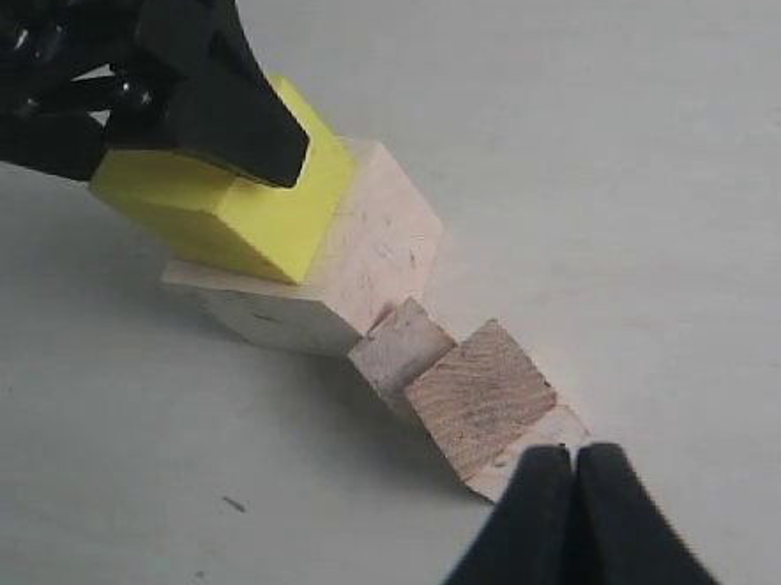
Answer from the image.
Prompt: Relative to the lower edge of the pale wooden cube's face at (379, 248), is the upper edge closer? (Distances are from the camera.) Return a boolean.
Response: True

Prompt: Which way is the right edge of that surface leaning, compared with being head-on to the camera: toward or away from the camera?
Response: Away

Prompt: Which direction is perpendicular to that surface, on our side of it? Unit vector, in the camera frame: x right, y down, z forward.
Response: (0.86, 0.11, -0.49)

